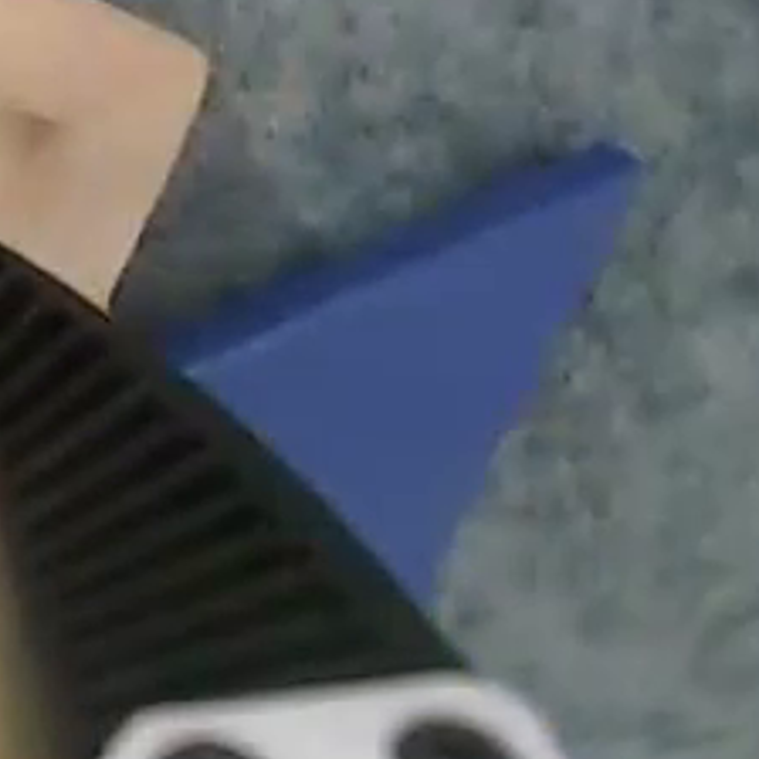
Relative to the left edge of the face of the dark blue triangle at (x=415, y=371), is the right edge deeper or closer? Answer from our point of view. deeper
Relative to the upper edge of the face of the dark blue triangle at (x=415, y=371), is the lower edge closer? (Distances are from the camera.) no
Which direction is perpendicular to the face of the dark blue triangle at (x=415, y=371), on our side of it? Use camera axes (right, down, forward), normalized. x=0.35, y=0.53, z=-0.78
